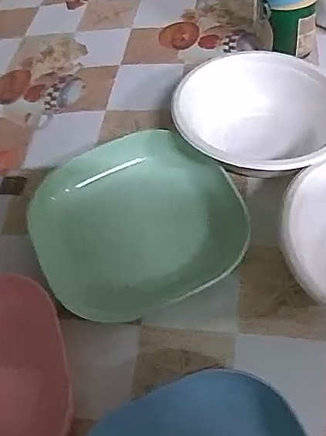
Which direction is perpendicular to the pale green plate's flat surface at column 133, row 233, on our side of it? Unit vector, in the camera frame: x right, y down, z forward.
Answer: [-0.11, -0.51, -0.85]
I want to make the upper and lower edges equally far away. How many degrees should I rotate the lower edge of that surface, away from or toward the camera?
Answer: turn it 29° away from the camera
